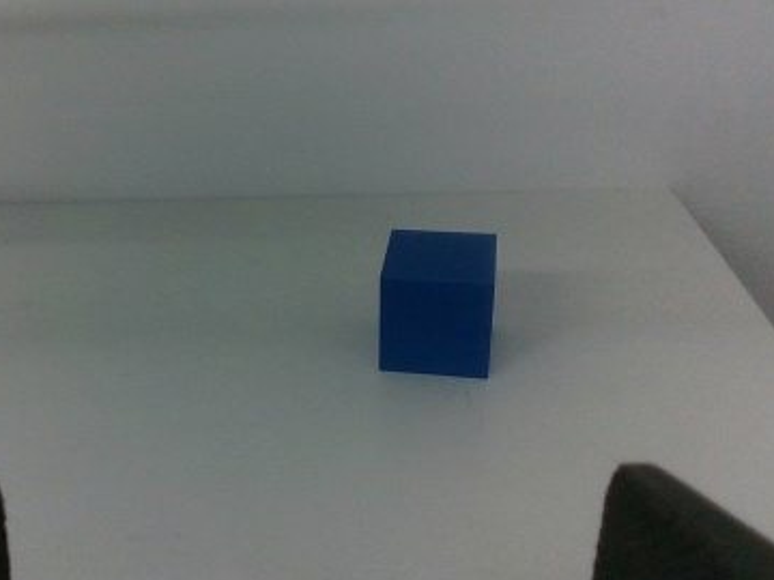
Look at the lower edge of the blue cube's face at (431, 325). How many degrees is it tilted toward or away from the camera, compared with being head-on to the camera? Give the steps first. Normal (right, down, forward): [-0.09, 0.55, -0.83]
Result: away from the camera by 35°
